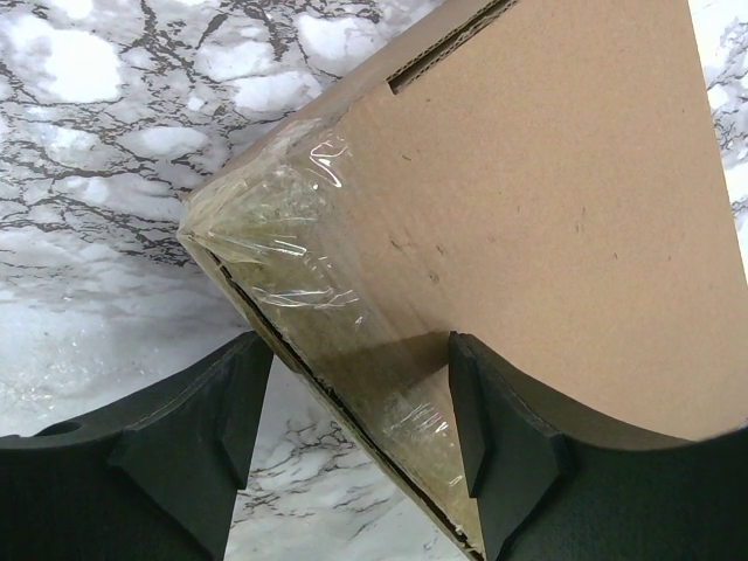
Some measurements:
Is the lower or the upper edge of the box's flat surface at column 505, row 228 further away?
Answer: the lower edge
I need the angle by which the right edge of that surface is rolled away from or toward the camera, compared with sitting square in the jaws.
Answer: away from the camera by 26 degrees
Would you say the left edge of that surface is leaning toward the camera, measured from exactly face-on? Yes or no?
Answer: yes
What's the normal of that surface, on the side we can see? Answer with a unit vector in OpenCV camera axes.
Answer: [0.44, 0.21, -0.88]
